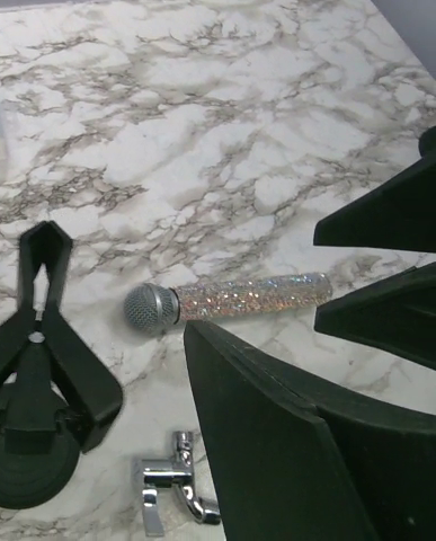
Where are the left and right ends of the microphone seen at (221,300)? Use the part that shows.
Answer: (124,311) and (331,287)
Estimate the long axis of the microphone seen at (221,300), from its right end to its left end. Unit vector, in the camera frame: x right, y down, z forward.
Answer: x=-0.83, y=0.08, z=-0.55
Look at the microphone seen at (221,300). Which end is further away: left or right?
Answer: The right end
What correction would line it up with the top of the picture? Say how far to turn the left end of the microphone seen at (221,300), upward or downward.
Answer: Turn it 7° upward
